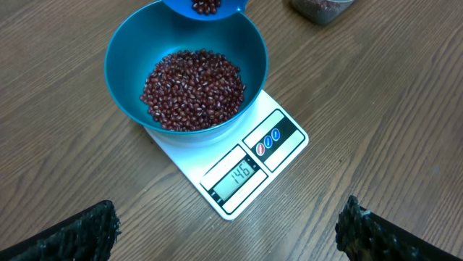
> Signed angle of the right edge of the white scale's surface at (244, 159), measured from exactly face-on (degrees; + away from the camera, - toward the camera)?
8
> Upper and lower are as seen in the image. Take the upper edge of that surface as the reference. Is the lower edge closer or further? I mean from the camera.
closer
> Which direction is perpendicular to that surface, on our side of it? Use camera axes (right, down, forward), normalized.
x=0.08, y=-0.28, z=-0.96
